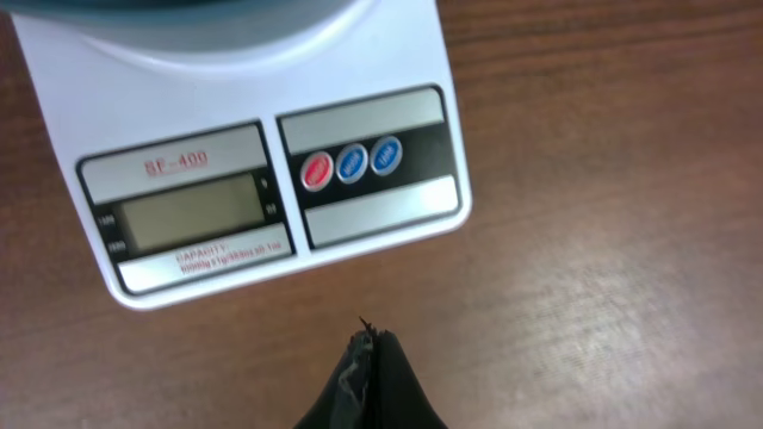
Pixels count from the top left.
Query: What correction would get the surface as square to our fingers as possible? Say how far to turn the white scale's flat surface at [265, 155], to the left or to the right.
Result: Turn it 11° left.
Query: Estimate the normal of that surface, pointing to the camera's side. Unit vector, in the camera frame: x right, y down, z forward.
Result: x=0.18, y=0.16, z=-0.97
